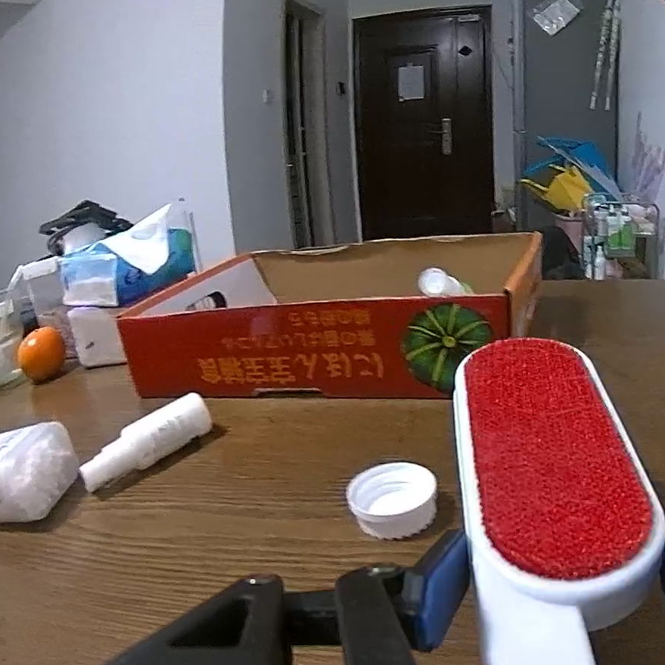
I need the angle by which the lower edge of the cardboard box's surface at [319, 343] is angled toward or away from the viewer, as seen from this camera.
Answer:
26 degrees away from the viewer.
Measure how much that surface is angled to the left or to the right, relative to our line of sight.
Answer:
26 degrees to the left.
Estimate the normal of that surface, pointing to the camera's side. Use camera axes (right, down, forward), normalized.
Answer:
[-0.39, 0.38, -0.84]
